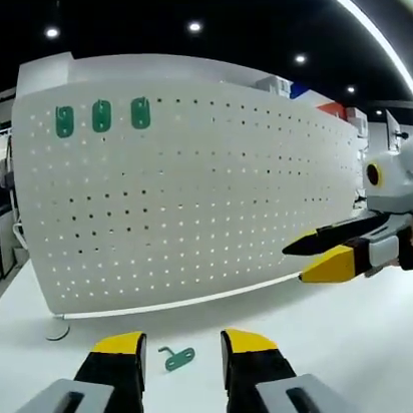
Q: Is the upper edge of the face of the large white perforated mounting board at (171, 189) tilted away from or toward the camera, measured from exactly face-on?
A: Toward
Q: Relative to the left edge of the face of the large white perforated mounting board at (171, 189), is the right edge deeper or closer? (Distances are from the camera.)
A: Deeper
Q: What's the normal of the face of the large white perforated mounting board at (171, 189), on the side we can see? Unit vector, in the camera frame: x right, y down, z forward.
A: (0.36, 0.21, -0.91)
